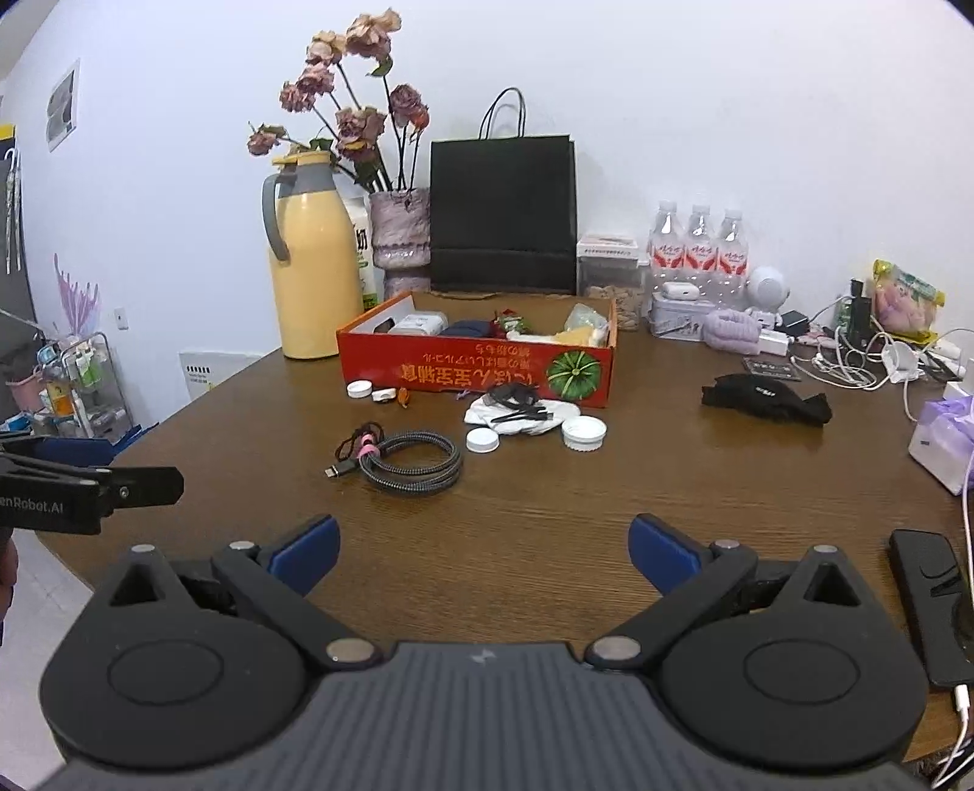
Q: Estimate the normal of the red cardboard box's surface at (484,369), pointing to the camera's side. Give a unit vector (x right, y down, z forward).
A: (-0.26, 0.45, -0.85)
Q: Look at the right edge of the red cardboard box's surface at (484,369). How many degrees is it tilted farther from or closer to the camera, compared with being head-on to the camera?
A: 17° closer to the camera
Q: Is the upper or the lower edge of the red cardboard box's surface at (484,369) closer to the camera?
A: the upper edge
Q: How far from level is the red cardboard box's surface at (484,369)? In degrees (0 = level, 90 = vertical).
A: 89°
